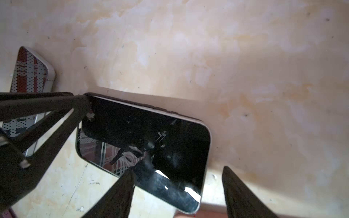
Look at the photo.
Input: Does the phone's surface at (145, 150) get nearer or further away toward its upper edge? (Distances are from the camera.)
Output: Nearer
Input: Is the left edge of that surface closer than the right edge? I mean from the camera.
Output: No
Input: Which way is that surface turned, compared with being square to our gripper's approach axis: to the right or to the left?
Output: To the left
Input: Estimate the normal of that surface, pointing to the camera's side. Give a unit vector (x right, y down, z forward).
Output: [-0.33, 0.09, -0.94]
